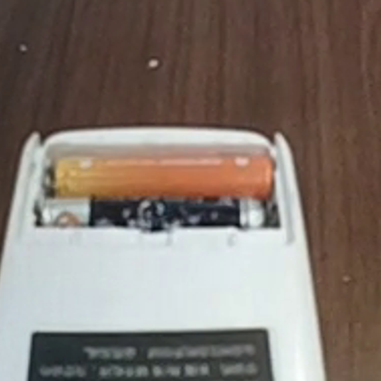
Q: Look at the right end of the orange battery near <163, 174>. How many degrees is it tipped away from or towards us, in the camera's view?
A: 1° away
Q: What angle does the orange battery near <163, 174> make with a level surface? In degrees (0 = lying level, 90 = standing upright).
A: 8°
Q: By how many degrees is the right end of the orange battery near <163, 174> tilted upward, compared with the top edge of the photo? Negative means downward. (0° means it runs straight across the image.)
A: 0
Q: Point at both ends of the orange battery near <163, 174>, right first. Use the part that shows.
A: <273, 174> and <53, 175>
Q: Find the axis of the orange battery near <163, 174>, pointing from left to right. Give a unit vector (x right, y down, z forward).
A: x=1.00, y=-0.01, z=0.05
